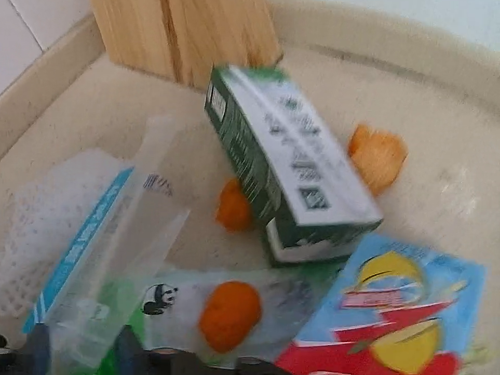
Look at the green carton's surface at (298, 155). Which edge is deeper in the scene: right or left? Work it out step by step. Normal (right, down, forward): x=0.24, y=-0.67, z=-0.70
Result: the right edge
